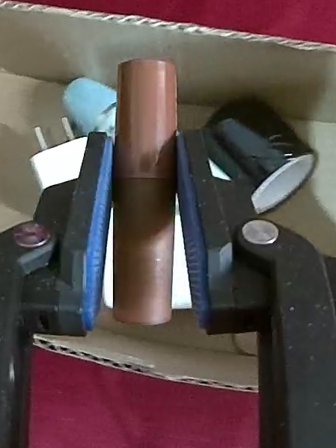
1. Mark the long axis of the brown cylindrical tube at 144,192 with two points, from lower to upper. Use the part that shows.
140,324 and 147,59
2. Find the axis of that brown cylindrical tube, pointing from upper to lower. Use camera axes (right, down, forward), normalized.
[-0.02, 0.99, 0.13]
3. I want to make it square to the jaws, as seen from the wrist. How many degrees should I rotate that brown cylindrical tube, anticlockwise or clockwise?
turn it anticlockwise by 1 degree
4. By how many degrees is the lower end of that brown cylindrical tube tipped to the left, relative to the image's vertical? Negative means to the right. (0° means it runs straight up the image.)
1
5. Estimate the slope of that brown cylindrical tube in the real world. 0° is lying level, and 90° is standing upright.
14 degrees
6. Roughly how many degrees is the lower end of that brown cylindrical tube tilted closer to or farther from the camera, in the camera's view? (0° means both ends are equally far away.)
farther by 4 degrees
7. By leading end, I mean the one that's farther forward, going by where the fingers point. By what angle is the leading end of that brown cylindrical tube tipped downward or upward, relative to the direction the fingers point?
up by 58 degrees
